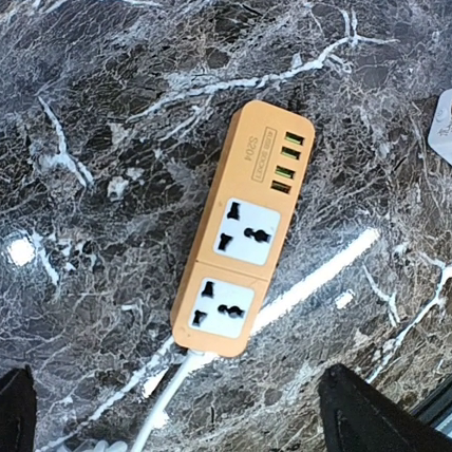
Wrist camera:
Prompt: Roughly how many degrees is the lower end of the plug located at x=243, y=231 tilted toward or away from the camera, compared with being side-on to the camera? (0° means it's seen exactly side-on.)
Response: Away by 3 deg

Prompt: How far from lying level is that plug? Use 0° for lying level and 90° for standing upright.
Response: 0 deg

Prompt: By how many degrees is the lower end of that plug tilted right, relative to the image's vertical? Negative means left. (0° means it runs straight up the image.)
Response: -19

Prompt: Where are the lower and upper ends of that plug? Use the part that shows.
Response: x=198, y=351 and x=282, y=108

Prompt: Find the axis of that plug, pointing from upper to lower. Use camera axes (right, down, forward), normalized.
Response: x=-0.32, y=0.94, z=0.05

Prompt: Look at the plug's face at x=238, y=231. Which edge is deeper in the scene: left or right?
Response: Right

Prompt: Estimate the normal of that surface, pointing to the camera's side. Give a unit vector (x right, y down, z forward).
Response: x=0.18, y=0.12, z=-0.98

